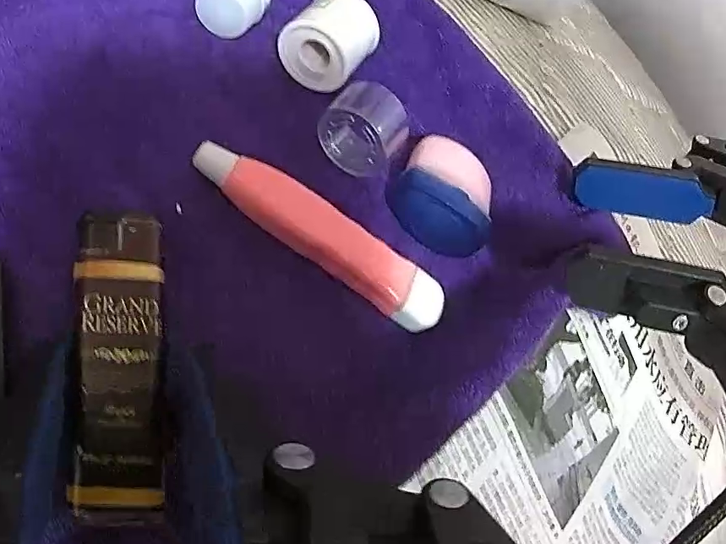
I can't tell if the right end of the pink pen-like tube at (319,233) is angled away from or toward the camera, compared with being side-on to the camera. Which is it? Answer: away
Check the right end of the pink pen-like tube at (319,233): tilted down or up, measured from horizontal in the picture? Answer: down
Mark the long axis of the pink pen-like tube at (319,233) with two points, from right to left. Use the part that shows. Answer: (438,321) and (196,150)
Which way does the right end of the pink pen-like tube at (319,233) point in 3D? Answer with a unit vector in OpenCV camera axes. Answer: (0.79, 0.56, 0.25)
